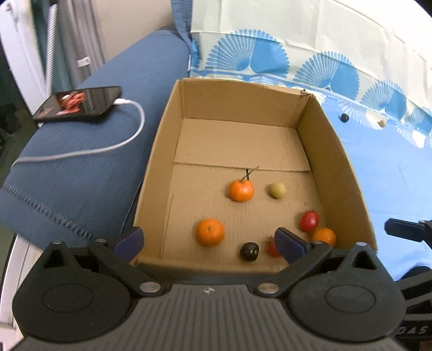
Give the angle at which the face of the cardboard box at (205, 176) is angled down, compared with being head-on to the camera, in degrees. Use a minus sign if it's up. -35
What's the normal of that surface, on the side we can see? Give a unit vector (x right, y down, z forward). [0.07, -0.58, -0.81]
